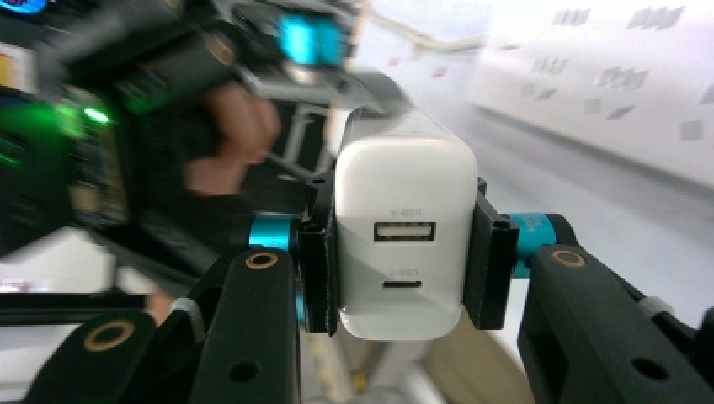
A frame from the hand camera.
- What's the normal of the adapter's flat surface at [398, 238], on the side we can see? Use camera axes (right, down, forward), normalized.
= [-0.02, 0.32, -0.95]
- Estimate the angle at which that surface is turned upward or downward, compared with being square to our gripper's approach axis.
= Downward by 2 deg
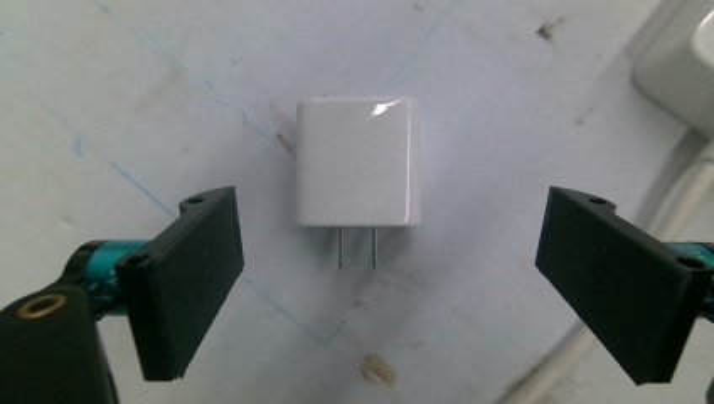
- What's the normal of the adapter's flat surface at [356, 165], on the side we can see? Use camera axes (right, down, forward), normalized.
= [-0.06, -0.08, -1.00]
